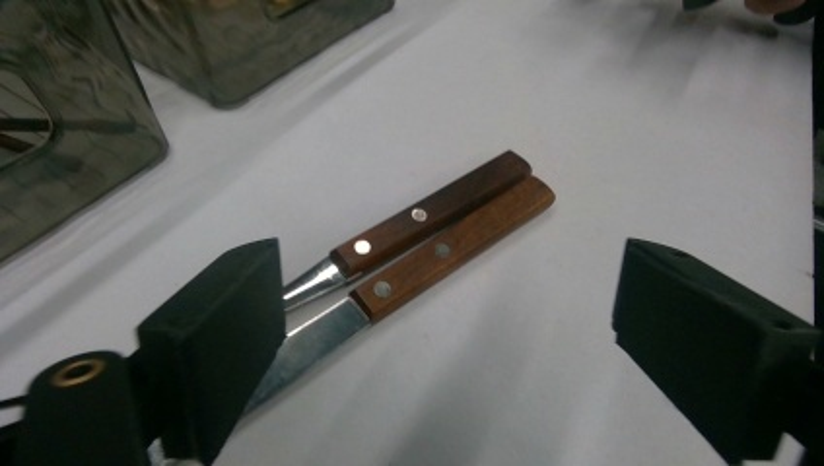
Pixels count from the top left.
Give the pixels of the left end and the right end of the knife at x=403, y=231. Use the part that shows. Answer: x=279, y=301 and x=526, y=161
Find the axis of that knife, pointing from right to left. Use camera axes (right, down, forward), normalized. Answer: (-0.80, 0.46, -0.38)
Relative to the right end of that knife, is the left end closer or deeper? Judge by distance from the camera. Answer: Closer
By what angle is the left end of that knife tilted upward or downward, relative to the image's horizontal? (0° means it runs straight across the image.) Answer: 30 degrees down
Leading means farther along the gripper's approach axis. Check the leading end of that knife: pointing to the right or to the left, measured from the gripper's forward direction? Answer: Right
